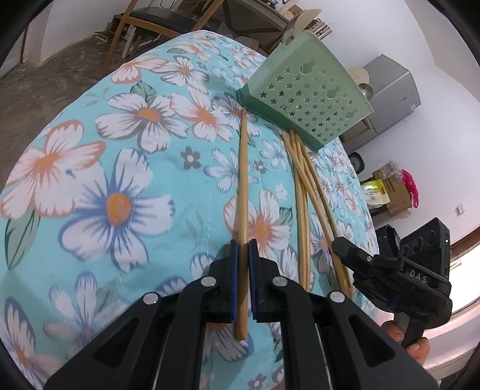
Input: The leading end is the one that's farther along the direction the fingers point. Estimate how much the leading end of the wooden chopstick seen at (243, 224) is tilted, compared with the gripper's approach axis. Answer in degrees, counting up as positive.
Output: 43
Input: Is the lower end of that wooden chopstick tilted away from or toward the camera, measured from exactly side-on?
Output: Toward.
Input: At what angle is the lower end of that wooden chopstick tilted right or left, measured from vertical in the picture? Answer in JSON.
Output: {"direction": "none", "degrees": 0}
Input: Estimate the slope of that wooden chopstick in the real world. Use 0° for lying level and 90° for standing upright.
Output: 2°.
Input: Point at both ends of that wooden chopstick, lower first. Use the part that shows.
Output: (242, 340) and (243, 107)
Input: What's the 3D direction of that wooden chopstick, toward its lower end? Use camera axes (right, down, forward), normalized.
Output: [-0.01, 0.83, -0.55]
